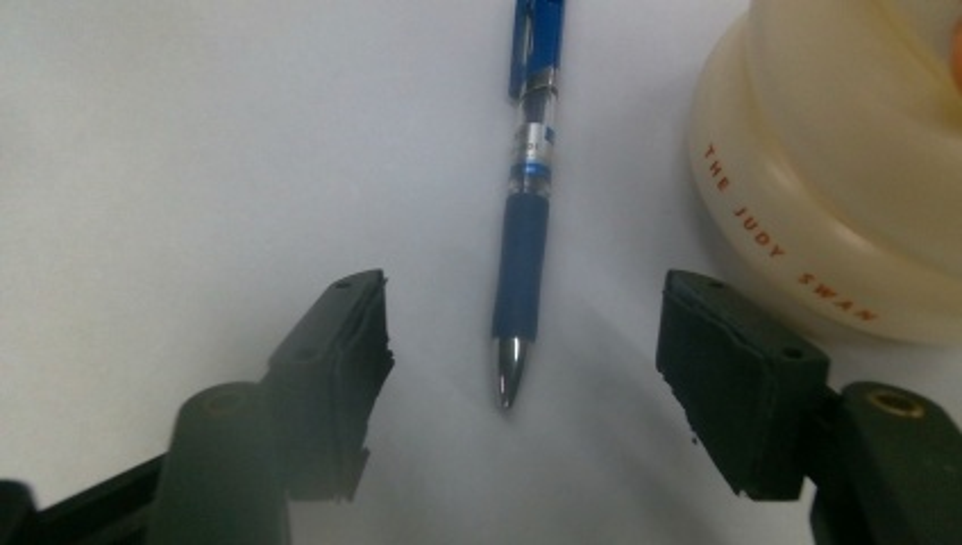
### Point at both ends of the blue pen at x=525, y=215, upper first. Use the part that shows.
x=545, y=0 and x=506, y=410

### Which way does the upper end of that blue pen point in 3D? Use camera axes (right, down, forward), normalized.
[0.11, -0.94, 0.31]

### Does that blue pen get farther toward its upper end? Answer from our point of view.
yes

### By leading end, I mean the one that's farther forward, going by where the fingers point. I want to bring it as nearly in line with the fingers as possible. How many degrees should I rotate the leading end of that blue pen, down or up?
turn it 55 deg down

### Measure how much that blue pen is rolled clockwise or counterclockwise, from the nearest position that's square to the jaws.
8 deg clockwise

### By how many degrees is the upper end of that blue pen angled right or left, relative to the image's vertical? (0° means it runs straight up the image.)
5 deg right

